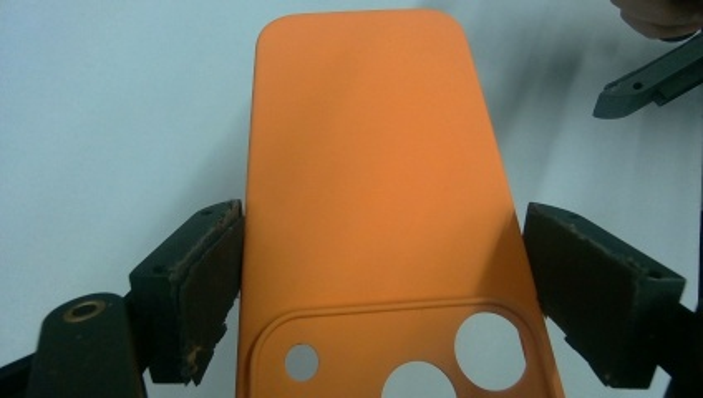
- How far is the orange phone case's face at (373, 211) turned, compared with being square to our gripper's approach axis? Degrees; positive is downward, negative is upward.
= -42
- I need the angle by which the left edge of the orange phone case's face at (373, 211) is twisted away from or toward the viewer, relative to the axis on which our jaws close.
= 0 deg
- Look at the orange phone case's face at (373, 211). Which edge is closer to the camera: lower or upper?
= Lower
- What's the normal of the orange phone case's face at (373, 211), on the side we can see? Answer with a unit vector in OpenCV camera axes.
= [0.00, -0.41, -0.91]
